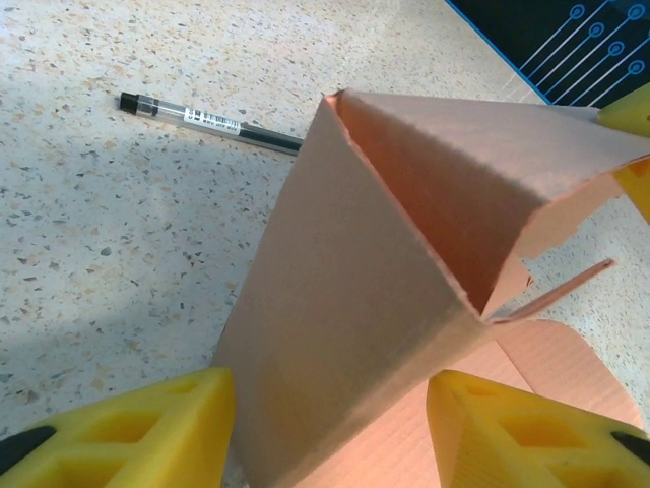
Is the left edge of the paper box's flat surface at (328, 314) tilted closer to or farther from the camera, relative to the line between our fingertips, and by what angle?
Farther by 50 degrees
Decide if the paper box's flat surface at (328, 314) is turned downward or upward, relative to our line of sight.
Down
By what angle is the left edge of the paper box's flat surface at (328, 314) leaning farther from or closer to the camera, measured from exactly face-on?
Farther by 53 degrees
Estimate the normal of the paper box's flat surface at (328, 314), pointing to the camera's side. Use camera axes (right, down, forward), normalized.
[-0.78, 0.12, -0.62]
